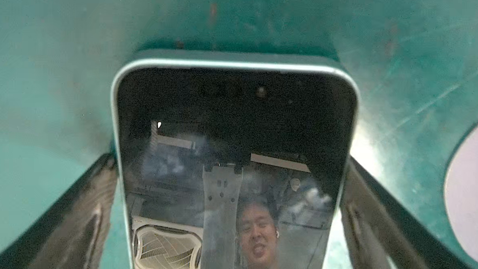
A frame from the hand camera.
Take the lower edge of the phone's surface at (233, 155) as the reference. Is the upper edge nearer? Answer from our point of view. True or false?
true
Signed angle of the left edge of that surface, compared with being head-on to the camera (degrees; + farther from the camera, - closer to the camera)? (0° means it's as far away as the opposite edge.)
-1
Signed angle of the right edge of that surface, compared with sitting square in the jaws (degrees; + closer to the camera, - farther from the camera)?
2
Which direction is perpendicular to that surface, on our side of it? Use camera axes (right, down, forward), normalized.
[0.03, 0.61, -0.79]
